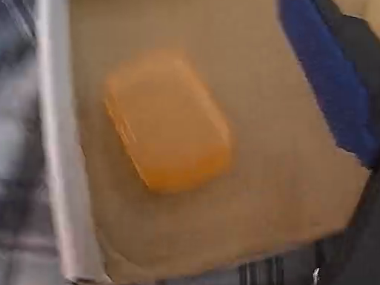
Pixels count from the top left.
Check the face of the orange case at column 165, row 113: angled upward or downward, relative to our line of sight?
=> up
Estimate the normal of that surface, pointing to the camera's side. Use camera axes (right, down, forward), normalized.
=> (0.02, -0.34, -0.94)
